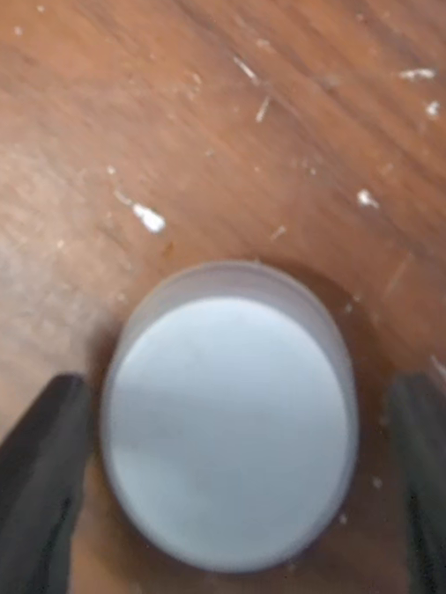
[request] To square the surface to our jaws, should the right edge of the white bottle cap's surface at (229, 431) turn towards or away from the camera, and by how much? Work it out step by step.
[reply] Normal (right, down, forward): x=-0.03, y=0.27, z=-0.96
Line between the fingertips: x=1.00, y=0.01, z=0.01
Result: Turn it 2 degrees away from the camera
